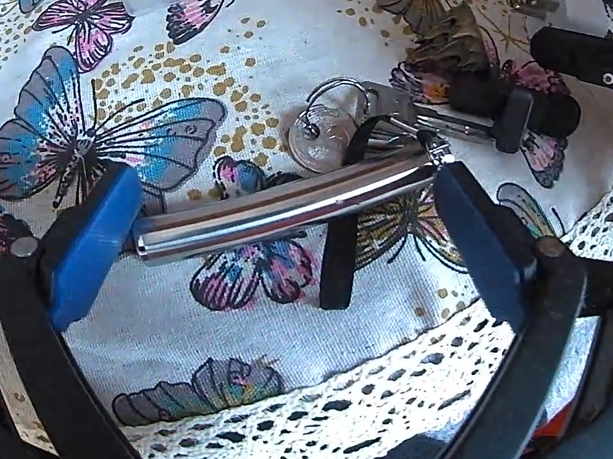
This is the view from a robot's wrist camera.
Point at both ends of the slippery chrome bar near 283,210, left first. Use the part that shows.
133,245 and 430,161
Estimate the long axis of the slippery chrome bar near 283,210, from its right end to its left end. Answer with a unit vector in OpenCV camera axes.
x=-0.94, y=0.30, z=-0.14
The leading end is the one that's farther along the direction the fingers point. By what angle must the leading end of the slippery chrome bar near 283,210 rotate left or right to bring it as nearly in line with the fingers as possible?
Turn it 75° left
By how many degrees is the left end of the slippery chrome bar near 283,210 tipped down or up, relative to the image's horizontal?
16° down
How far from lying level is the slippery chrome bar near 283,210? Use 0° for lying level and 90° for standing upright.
1°
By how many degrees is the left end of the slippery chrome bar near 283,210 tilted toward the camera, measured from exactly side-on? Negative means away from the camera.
7
